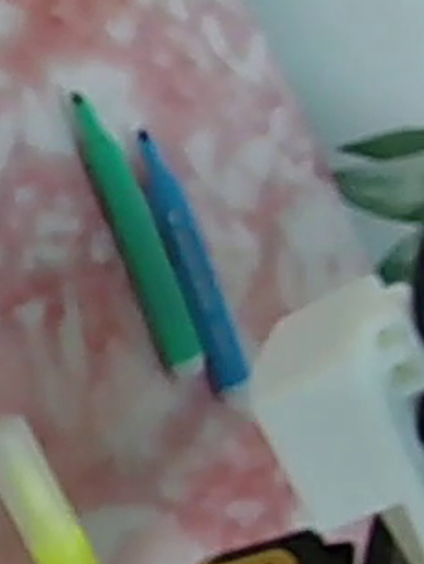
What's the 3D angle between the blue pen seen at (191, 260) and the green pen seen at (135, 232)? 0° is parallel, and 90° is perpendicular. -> 7°
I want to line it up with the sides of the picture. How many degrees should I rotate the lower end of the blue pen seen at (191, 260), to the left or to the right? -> Turn it 21° left
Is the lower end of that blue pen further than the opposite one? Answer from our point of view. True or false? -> False
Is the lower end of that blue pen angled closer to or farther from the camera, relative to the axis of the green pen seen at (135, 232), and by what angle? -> 7° closer
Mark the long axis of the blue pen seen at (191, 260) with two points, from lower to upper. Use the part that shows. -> (237, 390) and (140, 132)
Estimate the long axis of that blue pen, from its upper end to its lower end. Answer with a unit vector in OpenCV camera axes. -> (0.38, 0.92, -0.14)
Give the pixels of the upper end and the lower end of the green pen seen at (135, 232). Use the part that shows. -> (74, 93) and (189, 374)
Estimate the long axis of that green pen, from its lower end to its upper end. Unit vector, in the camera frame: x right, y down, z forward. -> (-0.40, -0.92, 0.02)
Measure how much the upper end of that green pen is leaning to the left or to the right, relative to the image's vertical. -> 22° left
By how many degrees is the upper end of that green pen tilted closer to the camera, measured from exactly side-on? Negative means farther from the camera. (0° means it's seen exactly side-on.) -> -5
